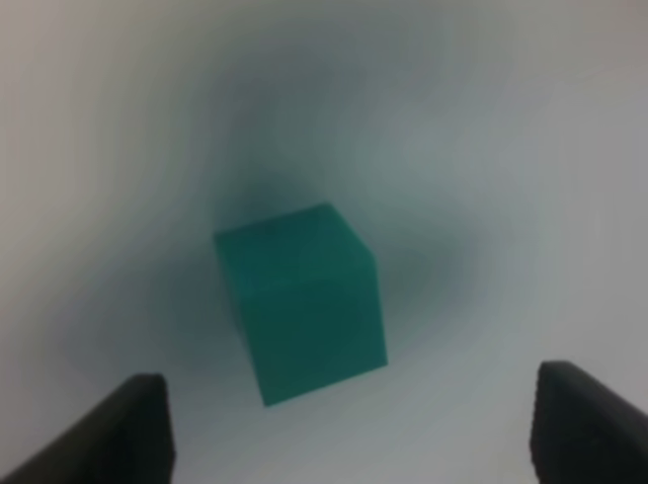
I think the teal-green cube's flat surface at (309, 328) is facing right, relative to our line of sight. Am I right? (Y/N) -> Y
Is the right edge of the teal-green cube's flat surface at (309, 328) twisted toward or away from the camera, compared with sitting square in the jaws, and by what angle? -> away by 20 degrees
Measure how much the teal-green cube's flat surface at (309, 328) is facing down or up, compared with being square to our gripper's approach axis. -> down by 3 degrees
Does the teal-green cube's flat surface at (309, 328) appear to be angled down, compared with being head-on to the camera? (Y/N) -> Y
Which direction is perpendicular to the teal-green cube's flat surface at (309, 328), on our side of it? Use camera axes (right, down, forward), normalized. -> [0.37, 0.41, -0.84]
